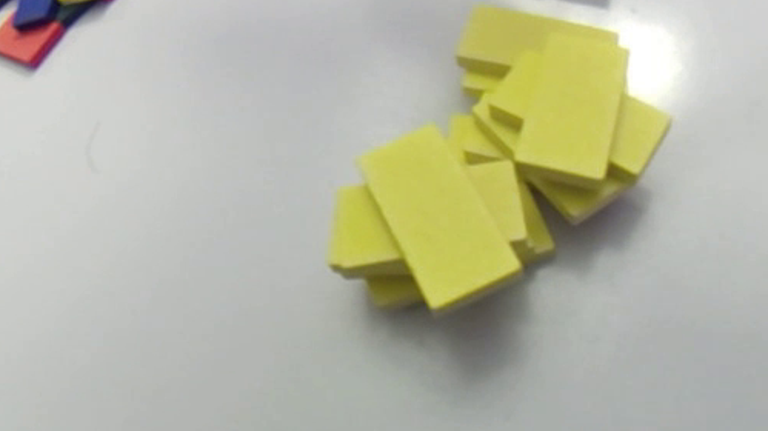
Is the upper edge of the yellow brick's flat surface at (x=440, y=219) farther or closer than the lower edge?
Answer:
Farther
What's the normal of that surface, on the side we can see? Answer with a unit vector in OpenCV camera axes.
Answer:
(-0.22, -0.45, -0.87)
